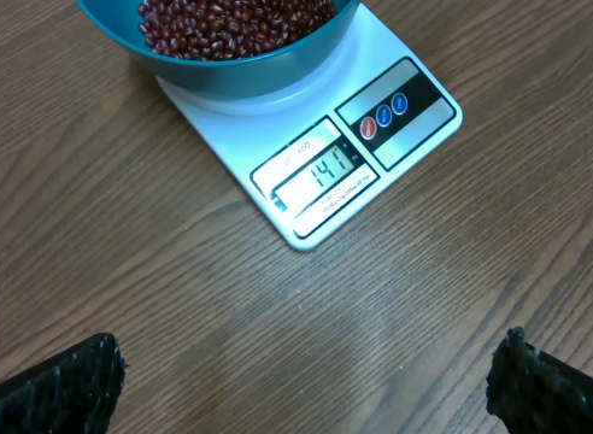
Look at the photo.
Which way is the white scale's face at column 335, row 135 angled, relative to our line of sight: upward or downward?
upward
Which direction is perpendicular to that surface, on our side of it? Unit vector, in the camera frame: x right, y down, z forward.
[0.01, -0.17, -0.99]
